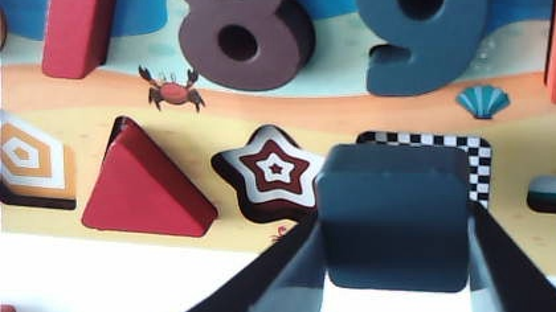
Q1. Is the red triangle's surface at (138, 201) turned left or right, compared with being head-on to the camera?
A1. left

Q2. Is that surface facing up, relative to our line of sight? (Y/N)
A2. N

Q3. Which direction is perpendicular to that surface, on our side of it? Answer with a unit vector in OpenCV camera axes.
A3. [-0.29, 0.60, -0.75]

